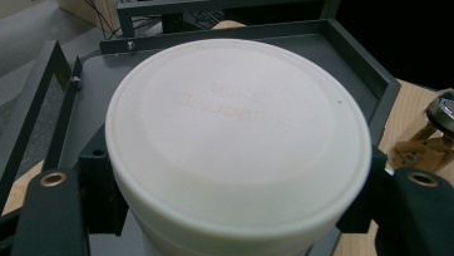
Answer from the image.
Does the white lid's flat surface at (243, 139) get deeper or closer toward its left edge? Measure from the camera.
Closer.
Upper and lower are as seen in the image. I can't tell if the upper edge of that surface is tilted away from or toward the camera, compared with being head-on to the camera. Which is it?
Away.
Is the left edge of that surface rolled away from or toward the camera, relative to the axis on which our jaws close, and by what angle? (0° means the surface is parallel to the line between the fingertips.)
1° toward.
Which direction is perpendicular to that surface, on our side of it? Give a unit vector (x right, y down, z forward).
(0.12, -0.59, -0.80)
